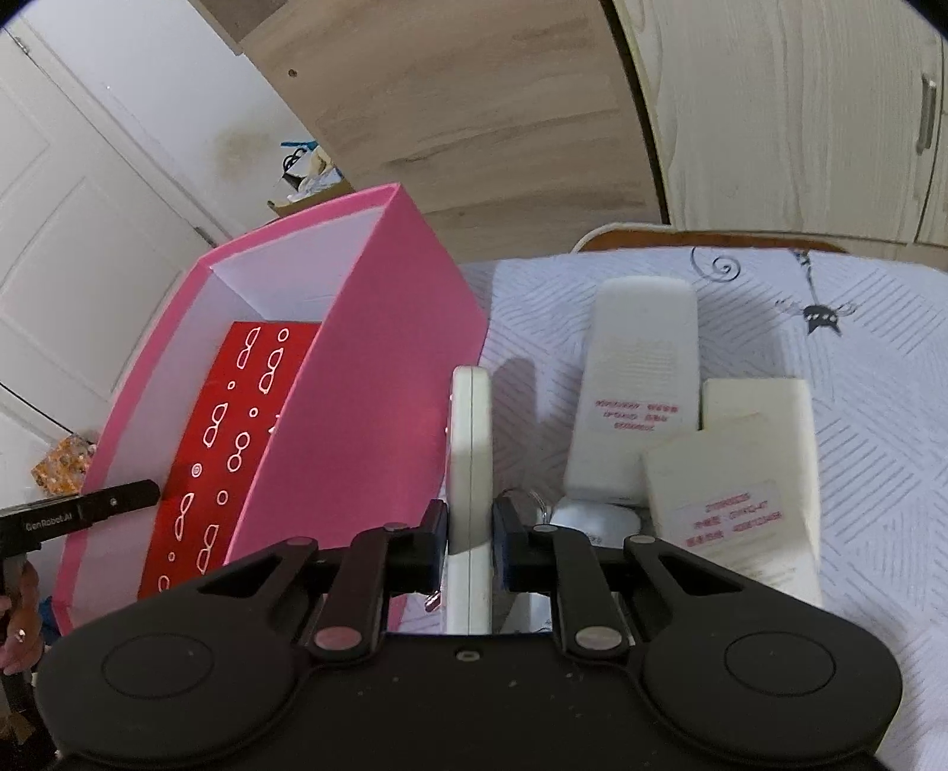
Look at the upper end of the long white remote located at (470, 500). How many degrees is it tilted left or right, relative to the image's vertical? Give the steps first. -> Ends: upper (471, 366); lower (469, 634)
Result: 0 degrees
